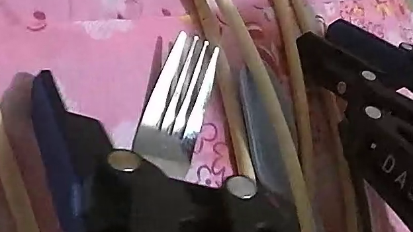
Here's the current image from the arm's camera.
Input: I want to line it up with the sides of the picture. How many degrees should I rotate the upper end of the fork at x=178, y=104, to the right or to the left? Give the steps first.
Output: Ends: upper x=200, y=35; lower x=152, y=170
Result: Turn it 19° left.
